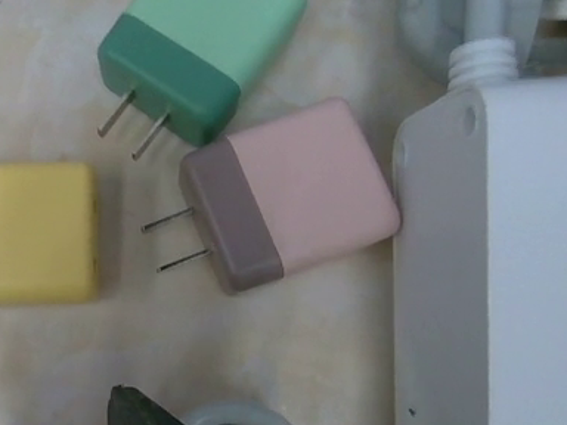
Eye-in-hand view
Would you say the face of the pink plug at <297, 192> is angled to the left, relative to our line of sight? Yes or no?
no
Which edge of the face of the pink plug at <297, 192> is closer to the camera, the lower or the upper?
lower
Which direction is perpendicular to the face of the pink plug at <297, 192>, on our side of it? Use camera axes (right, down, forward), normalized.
(0.18, -0.22, -0.96)
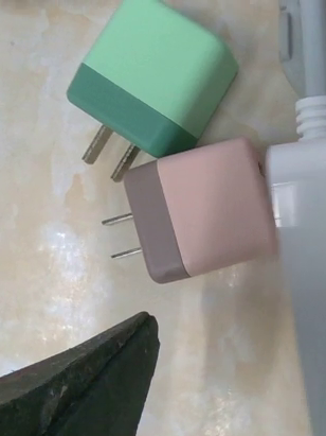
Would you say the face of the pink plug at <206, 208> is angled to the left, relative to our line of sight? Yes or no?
yes
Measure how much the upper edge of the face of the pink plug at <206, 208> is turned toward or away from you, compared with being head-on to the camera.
away by 2°
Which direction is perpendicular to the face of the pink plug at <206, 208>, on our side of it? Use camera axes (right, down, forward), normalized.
(-0.33, -0.01, -0.95)
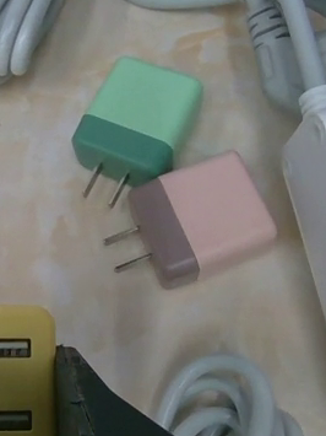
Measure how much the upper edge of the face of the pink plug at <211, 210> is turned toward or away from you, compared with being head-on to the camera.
away by 20°
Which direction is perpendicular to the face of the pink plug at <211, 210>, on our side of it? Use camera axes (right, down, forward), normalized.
(0.03, -0.32, -0.95)
